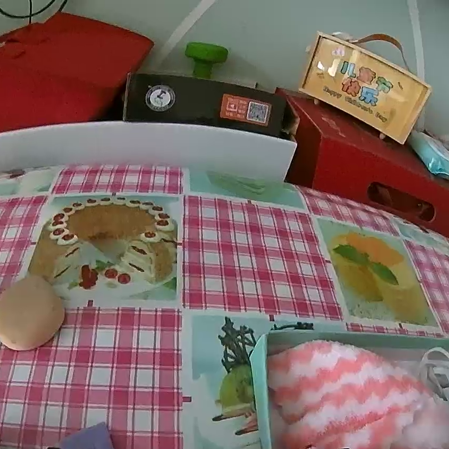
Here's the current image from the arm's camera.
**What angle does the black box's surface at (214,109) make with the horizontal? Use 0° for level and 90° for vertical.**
69 deg

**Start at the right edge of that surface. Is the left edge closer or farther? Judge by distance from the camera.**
closer

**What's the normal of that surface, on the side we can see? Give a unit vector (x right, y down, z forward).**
x=0.26, y=0.34, z=-0.90

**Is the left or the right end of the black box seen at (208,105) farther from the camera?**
right

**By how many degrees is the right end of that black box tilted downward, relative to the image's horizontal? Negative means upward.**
7

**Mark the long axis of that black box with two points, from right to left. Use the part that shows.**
(291,121) and (123,99)

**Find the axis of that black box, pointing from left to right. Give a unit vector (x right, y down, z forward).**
x=0.95, y=0.06, z=0.30

